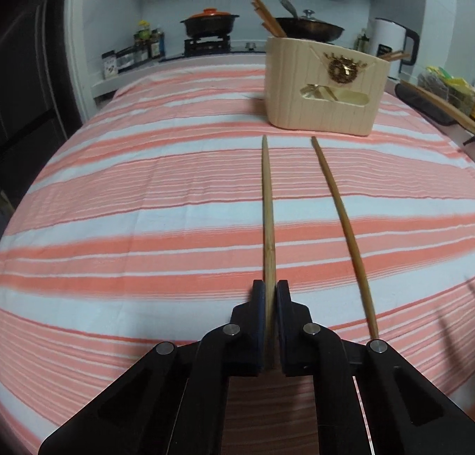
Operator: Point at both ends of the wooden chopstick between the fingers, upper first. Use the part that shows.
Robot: (265, 135) and (272, 369)
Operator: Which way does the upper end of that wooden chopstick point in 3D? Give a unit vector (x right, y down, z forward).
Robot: x=0.07, y=-0.78, z=0.63
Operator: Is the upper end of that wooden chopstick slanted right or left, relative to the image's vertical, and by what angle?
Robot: 2 degrees left
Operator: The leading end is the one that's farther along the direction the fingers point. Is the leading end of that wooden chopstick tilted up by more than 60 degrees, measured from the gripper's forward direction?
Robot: no
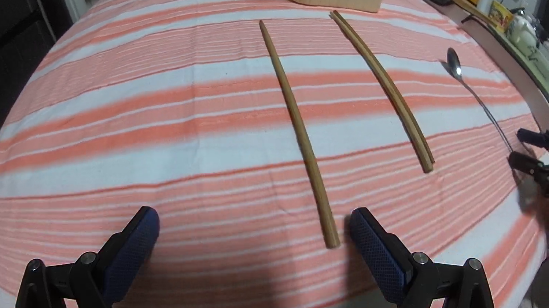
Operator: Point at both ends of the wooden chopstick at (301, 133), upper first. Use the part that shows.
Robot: (260, 20) and (333, 248)
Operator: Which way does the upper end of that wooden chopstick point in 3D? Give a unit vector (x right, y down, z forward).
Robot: x=-0.19, y=-0.84, z=0.51
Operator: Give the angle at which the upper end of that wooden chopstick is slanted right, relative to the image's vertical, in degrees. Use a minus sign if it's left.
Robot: -18
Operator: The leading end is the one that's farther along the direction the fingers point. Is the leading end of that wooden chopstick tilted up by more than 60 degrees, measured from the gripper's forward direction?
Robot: no
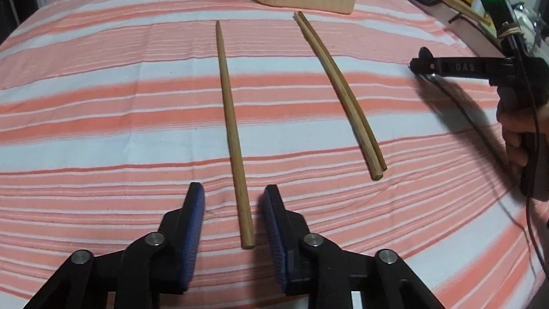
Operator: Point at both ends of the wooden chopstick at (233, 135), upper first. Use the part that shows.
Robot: (216, 20) and (249, 249)
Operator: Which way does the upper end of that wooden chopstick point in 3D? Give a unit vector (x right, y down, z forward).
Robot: x=-0.21, y=-0.80, z=0.56
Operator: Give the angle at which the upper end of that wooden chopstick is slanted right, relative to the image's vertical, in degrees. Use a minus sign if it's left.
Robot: -8
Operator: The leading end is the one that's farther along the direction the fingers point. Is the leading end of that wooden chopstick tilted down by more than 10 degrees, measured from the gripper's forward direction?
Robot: no
